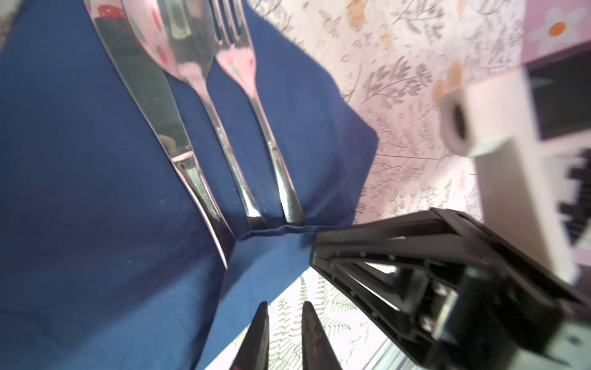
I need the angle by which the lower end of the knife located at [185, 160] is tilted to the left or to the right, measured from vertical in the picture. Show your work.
Ends: lower [236, 262]; upper [110, 14]
Result: right by 27°

